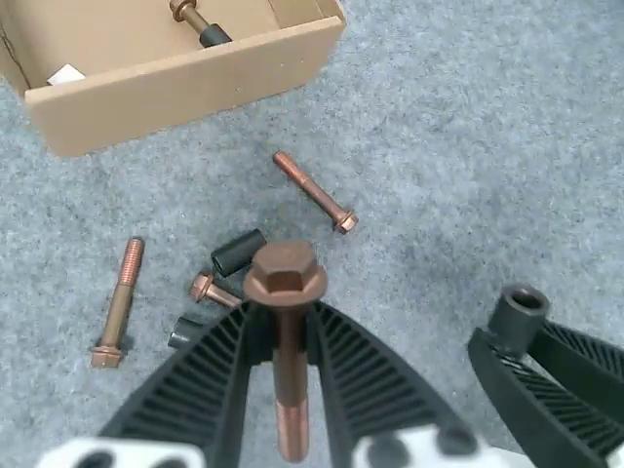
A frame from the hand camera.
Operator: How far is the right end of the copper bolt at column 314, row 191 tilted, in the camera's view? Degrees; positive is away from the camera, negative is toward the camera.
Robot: -8
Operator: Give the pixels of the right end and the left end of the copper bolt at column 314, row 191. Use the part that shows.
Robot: column 352, row 228 and column 275, row 153
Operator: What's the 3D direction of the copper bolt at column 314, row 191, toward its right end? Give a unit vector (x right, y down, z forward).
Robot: x=0.71, y=0.70, z=-0.08
